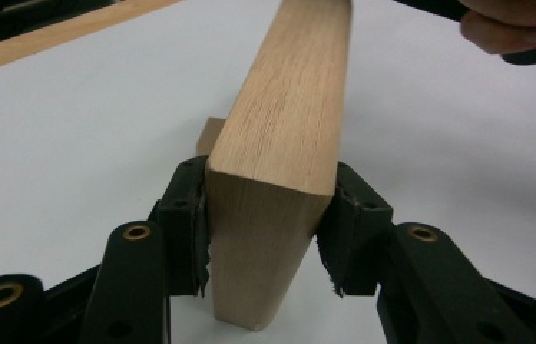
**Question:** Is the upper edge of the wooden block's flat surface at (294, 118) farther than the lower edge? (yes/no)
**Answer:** yes

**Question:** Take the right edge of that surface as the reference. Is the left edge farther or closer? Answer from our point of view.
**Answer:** closer

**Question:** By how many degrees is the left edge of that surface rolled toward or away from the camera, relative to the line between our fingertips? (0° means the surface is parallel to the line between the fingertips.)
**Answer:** 3° toward the camera

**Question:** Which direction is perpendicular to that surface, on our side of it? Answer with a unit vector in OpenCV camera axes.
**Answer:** (0.13, -0.61, -0.78)

